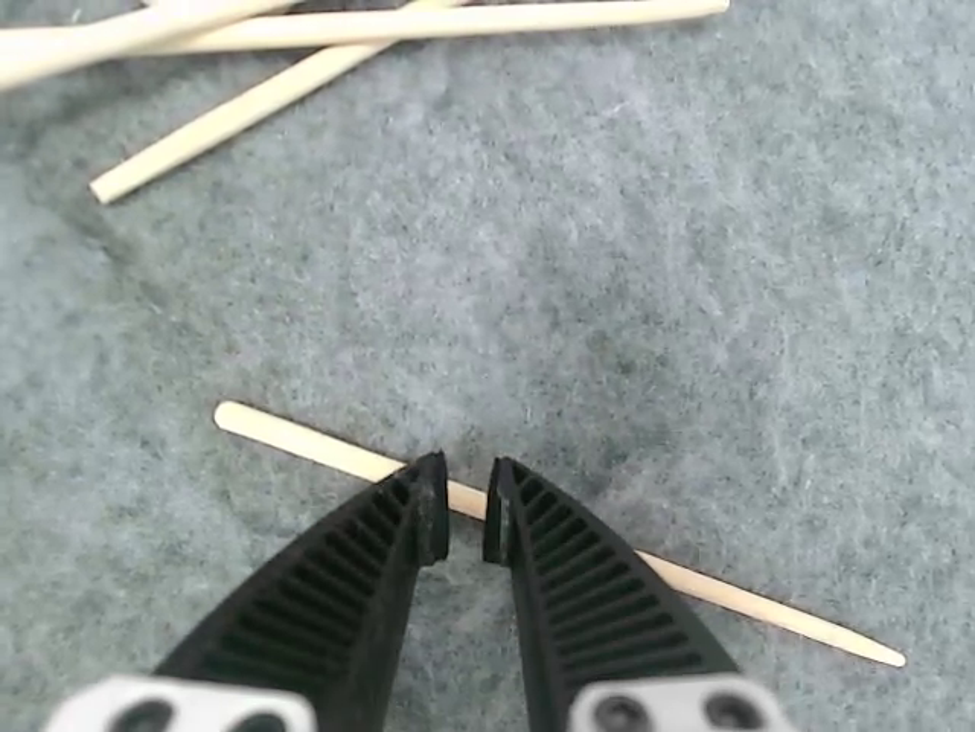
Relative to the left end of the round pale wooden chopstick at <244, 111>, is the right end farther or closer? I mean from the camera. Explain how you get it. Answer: Ends: right <385, 33>; left <95, 194>
Axis, left to right (right, down, forward): x=0.72, y=-0.60, z=0.34
Result: Farther
